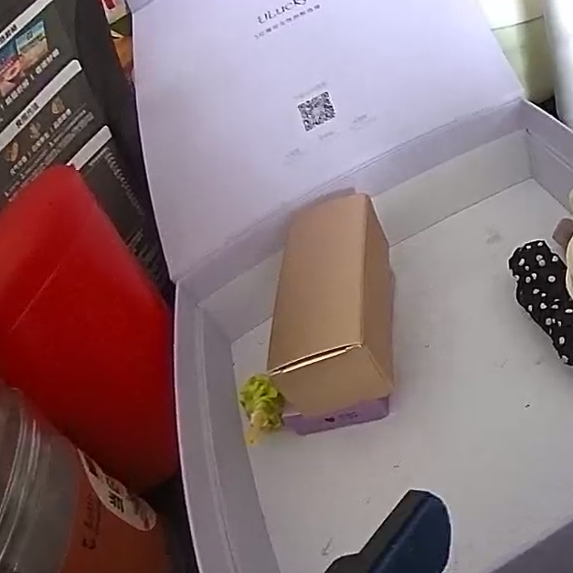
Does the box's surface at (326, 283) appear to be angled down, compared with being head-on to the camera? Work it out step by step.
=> Normal (right, down, forward): [-0.44, -0.68, -0.58]
Result: nope
